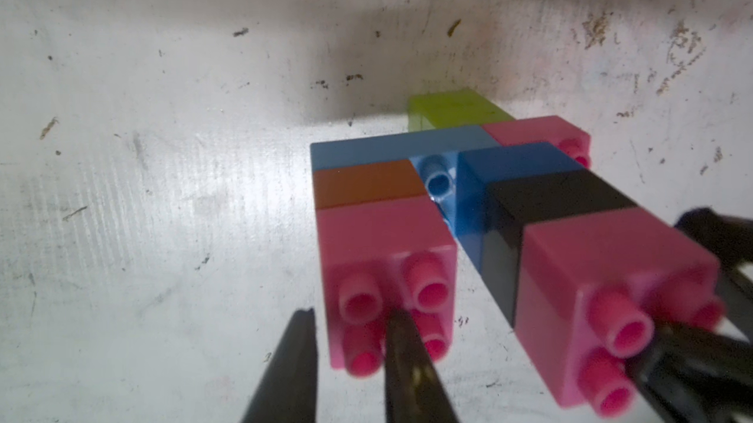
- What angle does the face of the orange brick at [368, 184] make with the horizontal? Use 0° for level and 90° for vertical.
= 88°
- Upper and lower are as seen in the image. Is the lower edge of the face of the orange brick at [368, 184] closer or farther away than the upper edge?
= closer
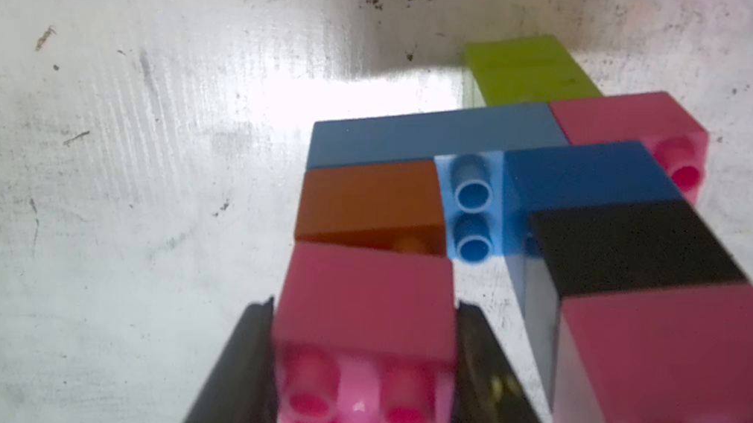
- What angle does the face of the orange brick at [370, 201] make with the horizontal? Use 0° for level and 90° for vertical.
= 86°
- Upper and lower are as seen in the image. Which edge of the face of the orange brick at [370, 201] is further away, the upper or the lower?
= the upper edge
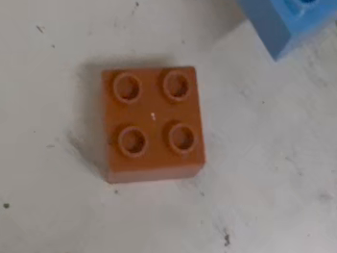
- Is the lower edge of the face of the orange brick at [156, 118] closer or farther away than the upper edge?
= closer
